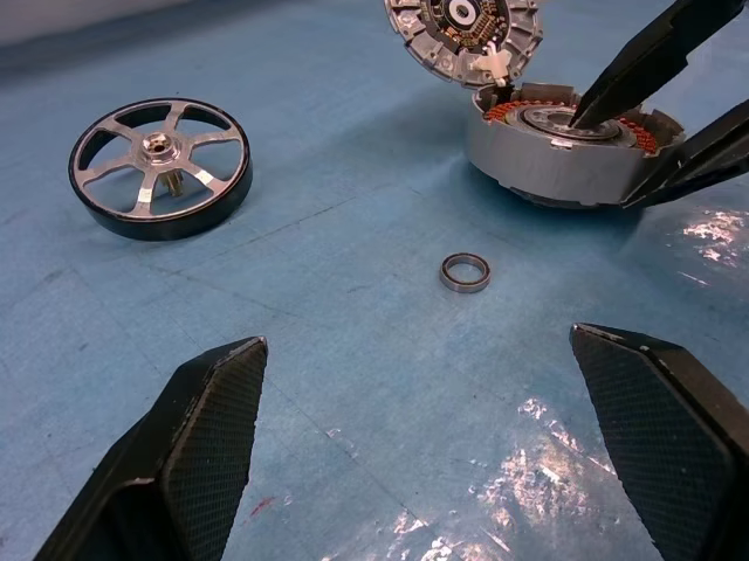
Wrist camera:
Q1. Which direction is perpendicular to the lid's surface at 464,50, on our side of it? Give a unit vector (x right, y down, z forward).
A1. (-0.02, 0.15, -0.99)

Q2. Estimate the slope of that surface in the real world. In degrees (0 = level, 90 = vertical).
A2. 53 degrees

